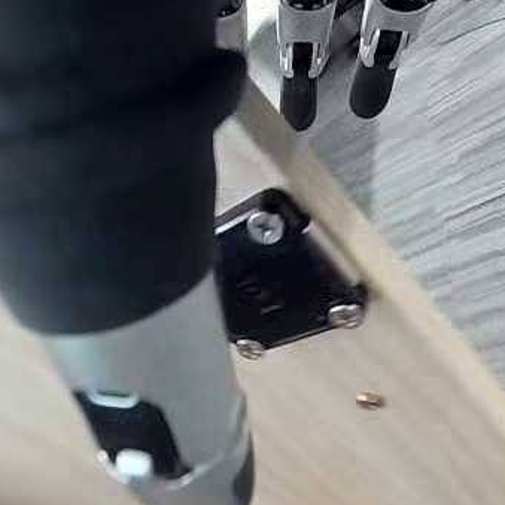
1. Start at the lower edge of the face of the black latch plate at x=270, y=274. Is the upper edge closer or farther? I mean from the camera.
closer
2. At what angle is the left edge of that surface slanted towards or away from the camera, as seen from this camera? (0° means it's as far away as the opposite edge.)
1 degree away from the camera
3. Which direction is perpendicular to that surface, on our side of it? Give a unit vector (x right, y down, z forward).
x=-0.05, y=0.53, z=-0.85
